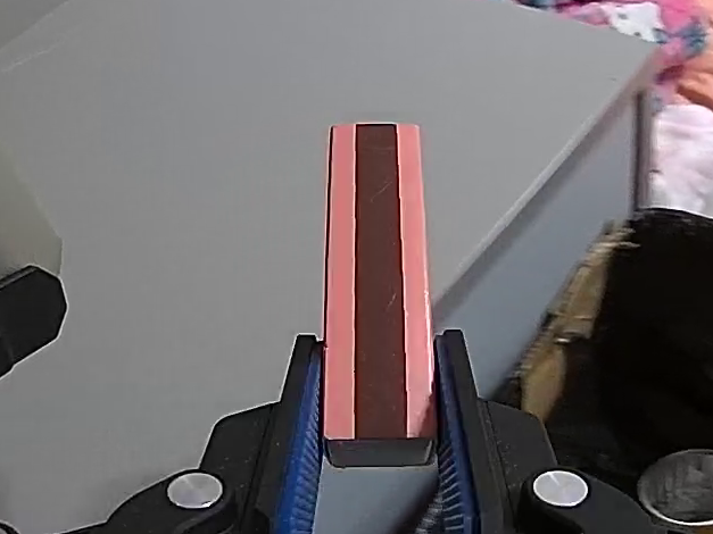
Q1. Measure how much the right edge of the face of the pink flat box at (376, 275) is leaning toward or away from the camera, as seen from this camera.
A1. 0°

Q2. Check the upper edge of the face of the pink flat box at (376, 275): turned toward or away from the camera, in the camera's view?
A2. Away

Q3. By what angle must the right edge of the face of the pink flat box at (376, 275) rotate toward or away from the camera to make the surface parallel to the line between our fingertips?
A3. 0°

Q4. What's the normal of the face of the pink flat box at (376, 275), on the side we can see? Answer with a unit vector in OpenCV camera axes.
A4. [-0.03, -0.49, -0.87]

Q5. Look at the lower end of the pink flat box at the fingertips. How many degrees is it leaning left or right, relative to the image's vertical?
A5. Left by 1°

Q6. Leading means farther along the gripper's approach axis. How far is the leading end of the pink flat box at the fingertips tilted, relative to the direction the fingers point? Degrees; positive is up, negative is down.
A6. 39

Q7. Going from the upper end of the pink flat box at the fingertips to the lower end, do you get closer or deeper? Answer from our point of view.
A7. Closer

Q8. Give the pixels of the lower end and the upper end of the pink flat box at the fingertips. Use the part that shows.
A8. (371, 467) and (377, 123)

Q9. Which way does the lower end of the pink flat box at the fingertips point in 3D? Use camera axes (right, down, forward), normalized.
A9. [-0.03, 0.87, -0.50]

